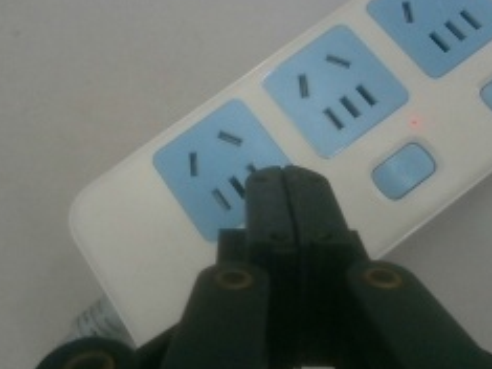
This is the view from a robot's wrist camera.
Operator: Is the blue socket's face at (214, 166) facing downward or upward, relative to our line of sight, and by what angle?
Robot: 15 degrees up
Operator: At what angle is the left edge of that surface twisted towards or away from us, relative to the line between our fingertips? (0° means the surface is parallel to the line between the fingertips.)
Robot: 6 degrees away
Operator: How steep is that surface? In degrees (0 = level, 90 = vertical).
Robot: 0 degrees
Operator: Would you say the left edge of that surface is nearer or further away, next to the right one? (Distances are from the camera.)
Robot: Further away
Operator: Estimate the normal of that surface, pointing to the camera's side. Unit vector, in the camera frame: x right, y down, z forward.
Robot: [-0.09, -0.22, -0.97]
